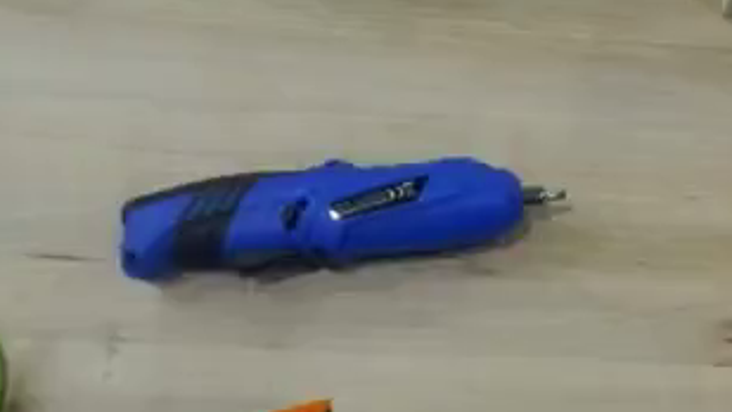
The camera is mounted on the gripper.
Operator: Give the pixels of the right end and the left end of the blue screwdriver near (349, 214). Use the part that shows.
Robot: (562, 196) and (116, 234)
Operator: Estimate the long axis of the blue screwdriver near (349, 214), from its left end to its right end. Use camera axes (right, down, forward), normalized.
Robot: (0.99, -0.10, -0.10)
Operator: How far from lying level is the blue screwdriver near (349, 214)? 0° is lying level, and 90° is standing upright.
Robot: 0 degrees.
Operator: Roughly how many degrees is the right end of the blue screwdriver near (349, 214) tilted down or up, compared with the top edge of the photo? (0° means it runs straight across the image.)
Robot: Up by 5 degrees.
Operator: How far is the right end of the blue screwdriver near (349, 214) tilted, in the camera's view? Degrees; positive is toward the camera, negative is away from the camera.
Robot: 7
